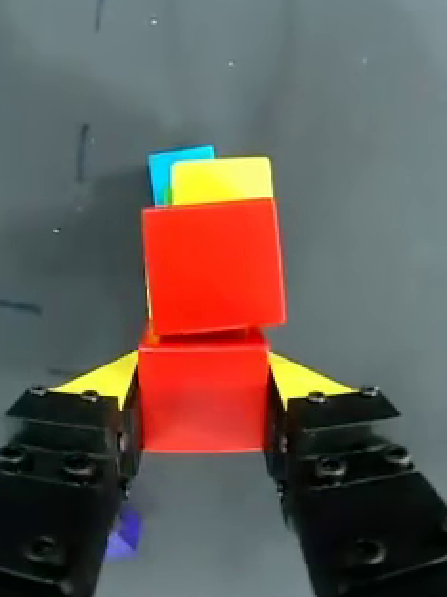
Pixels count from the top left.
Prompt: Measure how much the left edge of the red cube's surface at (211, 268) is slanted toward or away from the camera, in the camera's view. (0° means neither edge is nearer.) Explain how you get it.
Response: Normal (right, down, forward): x=0.05, y=0.18, z=-0.98
Result: 1° toward

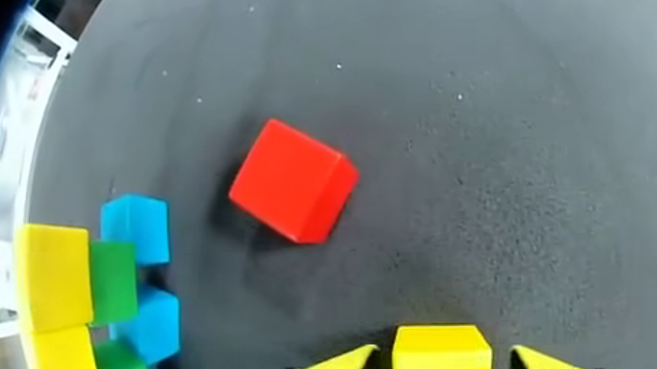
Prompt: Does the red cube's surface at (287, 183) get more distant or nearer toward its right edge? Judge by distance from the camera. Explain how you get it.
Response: Normal (right, down, forward): x=-0.26, y=-0.20, z=-0.94
Result: nearer

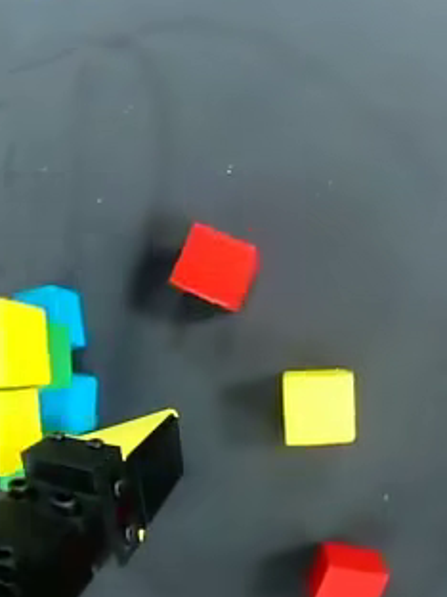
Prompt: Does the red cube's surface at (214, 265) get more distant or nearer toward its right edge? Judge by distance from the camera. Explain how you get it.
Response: Normal (right, down, forward): x=-0.14, y=-0.14, z=-0.98
Result: nearer

